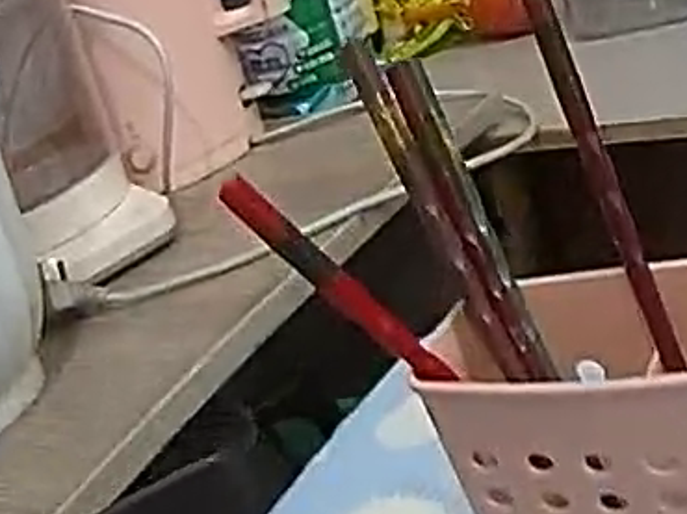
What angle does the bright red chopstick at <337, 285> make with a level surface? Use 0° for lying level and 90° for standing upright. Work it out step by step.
Ends: right <453, 387>; left <223, 182>
Axis, left to right (right, down, forward): x=0.71, y=0.63, z=0.31
Up: x=-0.35, y=-0.87, z=-0.35
Result: 65°

